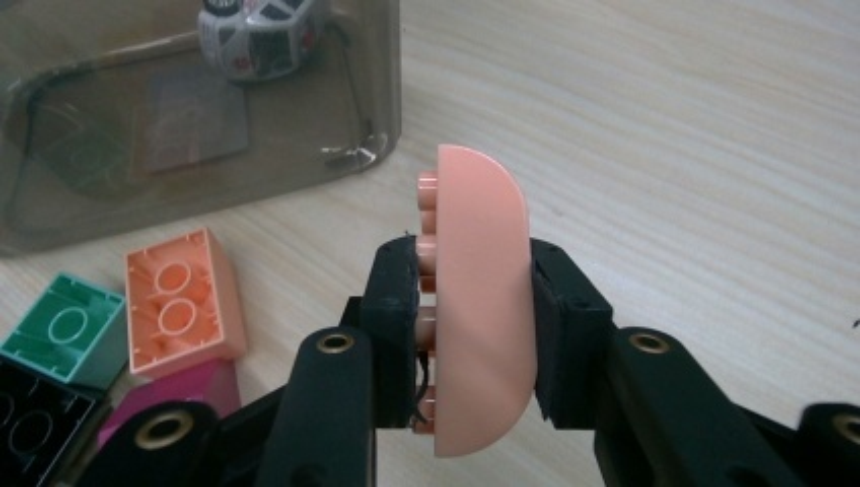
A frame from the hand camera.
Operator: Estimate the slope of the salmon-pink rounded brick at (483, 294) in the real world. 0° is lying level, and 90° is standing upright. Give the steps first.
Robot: Ends: lower (487, 457); upper (478, 143)
Axis, upper to lower (right, down, forward): (-0.01, 0.94, -0.34)
Up: (-0.03, -0.45, -0.89)
Result: 7 deg
